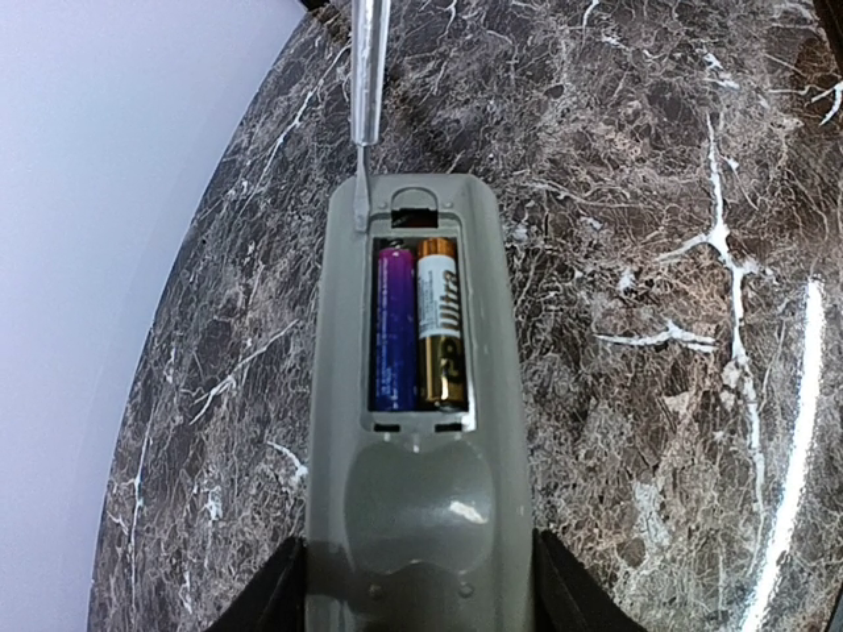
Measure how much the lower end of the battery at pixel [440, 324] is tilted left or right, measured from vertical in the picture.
3° right.
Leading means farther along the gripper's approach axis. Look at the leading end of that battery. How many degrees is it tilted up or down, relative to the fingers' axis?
39° up.
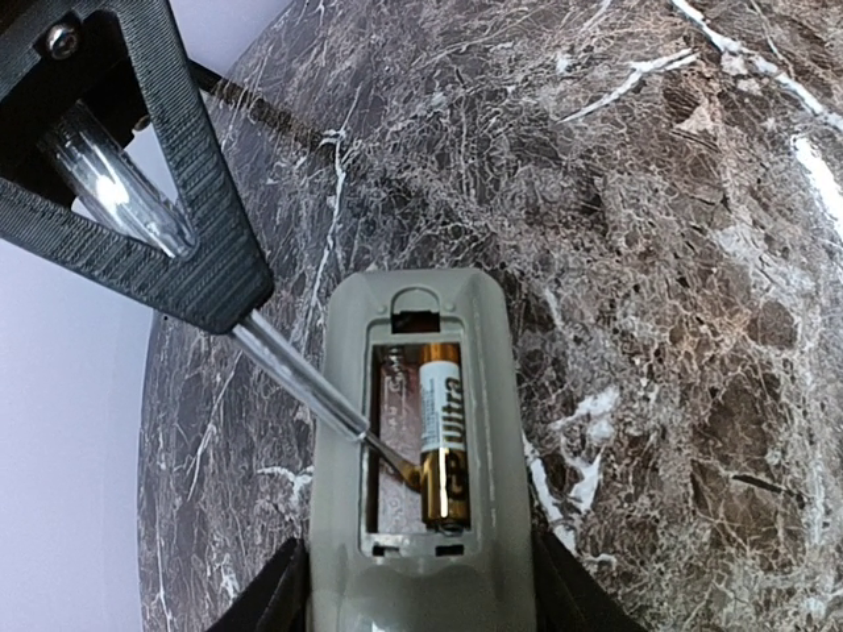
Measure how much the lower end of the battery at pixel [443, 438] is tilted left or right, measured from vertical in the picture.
2° right.
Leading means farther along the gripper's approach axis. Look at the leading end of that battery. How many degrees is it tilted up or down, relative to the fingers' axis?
30° up.
